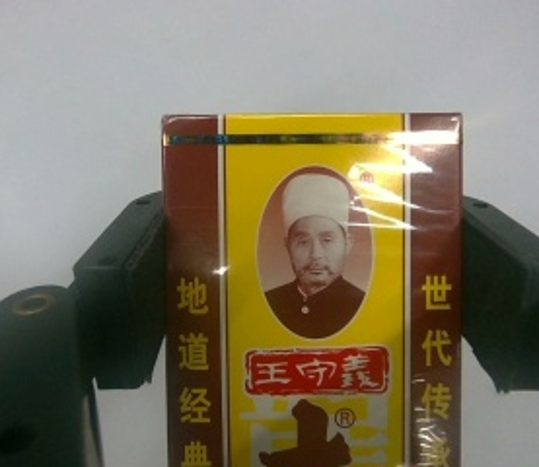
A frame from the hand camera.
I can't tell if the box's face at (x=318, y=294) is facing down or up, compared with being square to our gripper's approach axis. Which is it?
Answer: Up.
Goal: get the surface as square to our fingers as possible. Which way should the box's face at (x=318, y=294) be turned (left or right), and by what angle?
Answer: Turn it 1 degree right.
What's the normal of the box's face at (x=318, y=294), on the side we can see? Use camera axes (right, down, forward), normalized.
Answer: (-0.03, 0.00, -1.00)
